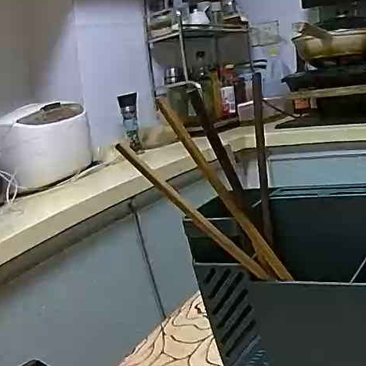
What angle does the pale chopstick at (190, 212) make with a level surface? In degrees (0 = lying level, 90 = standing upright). 53°
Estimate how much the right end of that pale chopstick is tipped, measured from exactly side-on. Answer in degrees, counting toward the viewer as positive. -5
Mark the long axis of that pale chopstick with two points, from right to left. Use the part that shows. (267, 279) and (116, 143)
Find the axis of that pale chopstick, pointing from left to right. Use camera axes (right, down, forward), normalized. (0.74, 0.67, 0.03)
